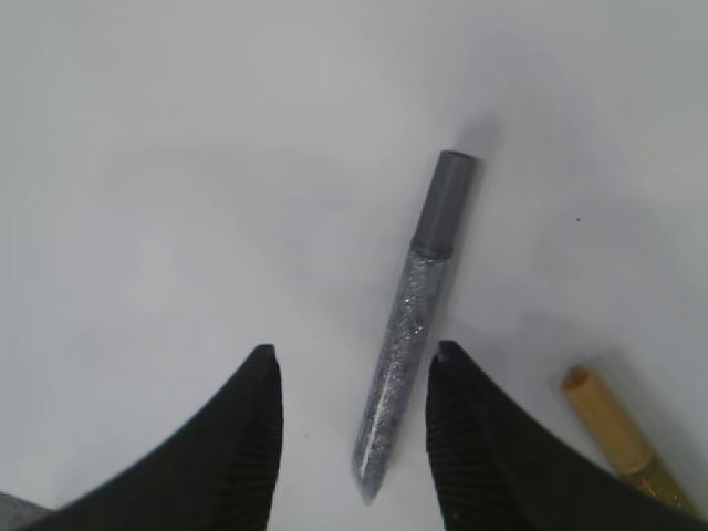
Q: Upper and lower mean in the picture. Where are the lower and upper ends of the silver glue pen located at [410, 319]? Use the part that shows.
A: [358, 499] and [460, 153]
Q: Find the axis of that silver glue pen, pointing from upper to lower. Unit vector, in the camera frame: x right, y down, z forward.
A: (-0.23, 0.91, 0.35)
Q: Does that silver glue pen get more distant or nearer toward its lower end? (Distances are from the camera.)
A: More distant.
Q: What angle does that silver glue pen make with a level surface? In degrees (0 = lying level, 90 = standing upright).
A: 1°.
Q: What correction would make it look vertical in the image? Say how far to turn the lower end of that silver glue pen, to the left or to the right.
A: Turn it 16° right.
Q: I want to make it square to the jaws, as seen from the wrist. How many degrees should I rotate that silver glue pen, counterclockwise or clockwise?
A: Turn it 13° CCW.
